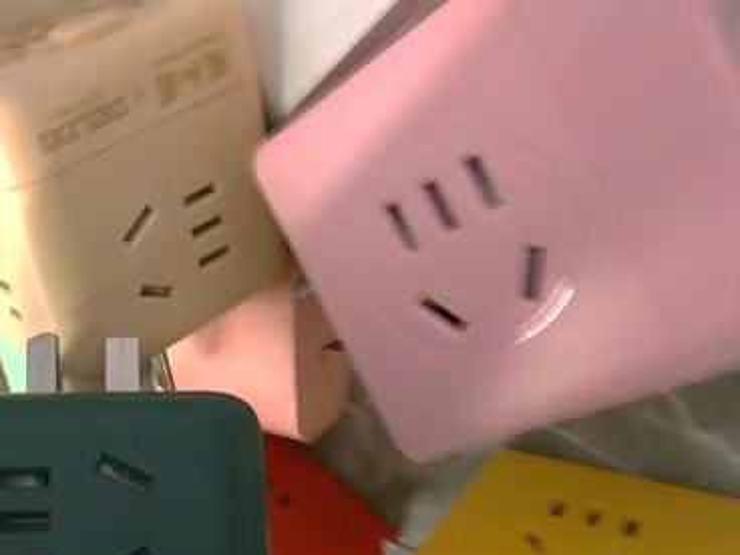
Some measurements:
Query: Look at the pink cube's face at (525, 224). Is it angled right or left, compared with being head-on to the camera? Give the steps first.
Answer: Normal (right, down, forward): x=-0.43, y=0.27, z=-0.86
Result: Left.
